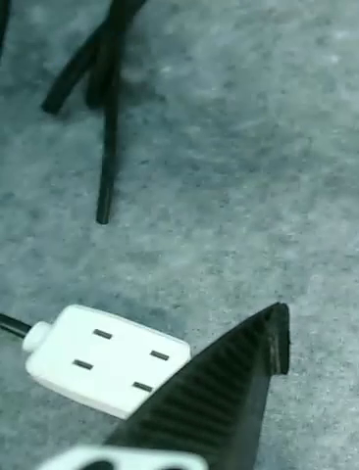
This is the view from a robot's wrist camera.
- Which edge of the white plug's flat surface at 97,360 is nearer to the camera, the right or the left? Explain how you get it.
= Normal (right, down, forward): (-0.10, -0.48, -0.87)
Result: The right edge.
